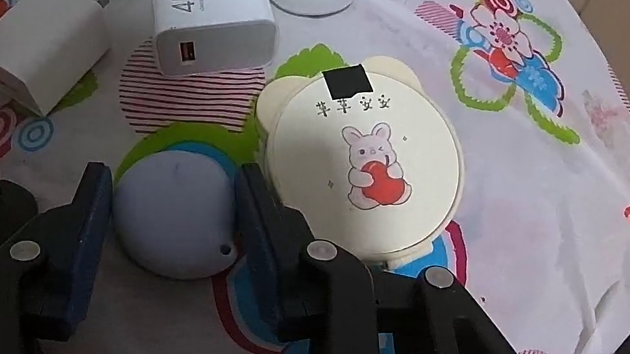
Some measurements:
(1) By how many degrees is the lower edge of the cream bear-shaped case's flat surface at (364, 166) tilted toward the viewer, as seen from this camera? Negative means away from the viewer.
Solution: 26
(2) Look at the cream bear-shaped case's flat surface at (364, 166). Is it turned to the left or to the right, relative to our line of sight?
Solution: right
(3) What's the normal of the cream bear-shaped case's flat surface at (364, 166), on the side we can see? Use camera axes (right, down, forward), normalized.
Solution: x=0.19, y=-0.39, z=-0.90
